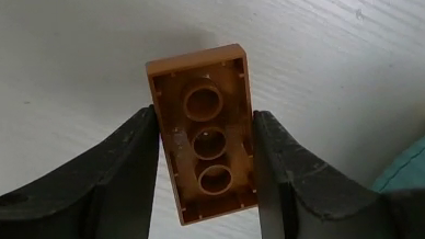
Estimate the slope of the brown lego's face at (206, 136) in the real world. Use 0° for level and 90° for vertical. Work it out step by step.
Normal (right, down, forward): (0.13, 0.43, -0.89)
Up: (0.12, 0.38, -0.92)
Result: 3 degrees.

